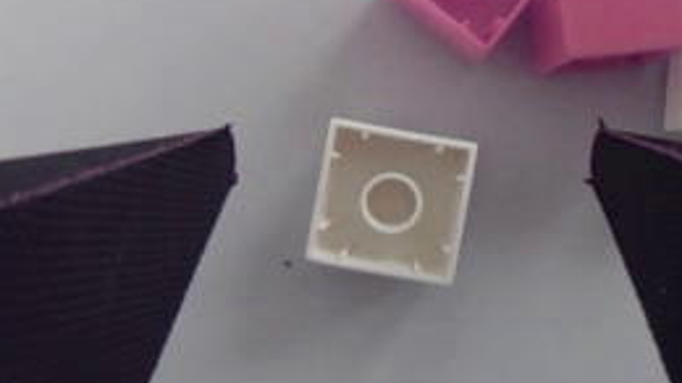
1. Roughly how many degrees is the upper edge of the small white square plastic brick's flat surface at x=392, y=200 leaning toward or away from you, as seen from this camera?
Toward me by 6 degrees
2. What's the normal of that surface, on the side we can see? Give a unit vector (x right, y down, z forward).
x=-0.11, y=0.10, z=-0.99
